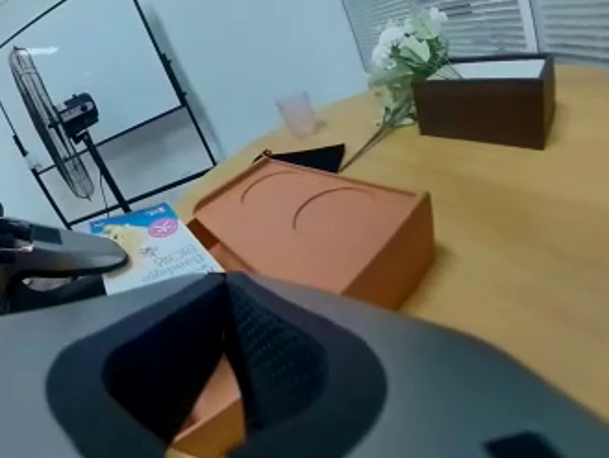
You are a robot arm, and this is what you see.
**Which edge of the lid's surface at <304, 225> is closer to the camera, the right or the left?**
Right.

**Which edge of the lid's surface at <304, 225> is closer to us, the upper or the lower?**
Lower.

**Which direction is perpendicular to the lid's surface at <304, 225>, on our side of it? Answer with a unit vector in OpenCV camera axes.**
x=-0.29, y=-0.73, z=-0.62

